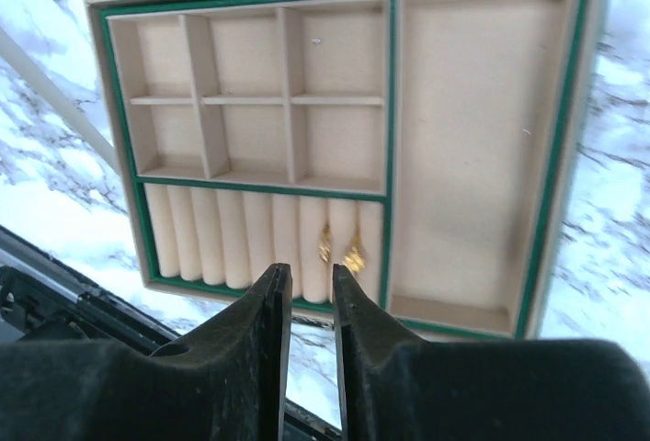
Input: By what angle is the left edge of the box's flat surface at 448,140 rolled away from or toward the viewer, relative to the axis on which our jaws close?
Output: Away from the viewer by 18 degrees.
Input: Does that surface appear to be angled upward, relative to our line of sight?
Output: No.
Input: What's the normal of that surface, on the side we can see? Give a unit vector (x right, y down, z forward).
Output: [-0.31, 0.36, -0.88]
